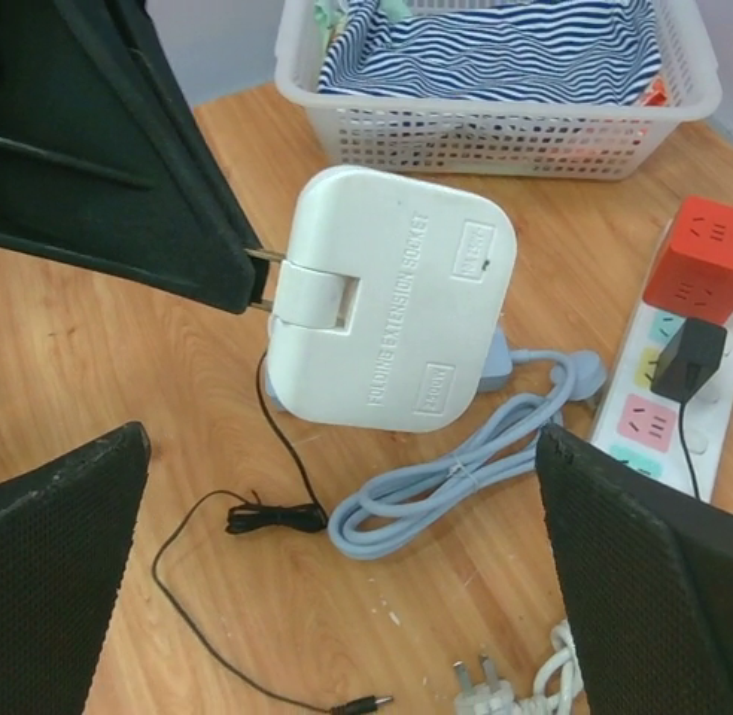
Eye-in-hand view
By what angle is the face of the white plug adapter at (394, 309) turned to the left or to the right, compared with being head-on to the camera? right by 10 deg
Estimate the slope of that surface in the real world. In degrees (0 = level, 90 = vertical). 52 deg
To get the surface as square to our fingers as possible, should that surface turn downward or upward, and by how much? turn it down by 30 deg
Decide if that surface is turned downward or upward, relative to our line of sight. down
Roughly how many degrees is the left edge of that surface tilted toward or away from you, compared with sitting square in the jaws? toward by 8 deg
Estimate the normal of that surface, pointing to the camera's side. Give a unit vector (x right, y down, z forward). (0.14, 0.33, -0.93)
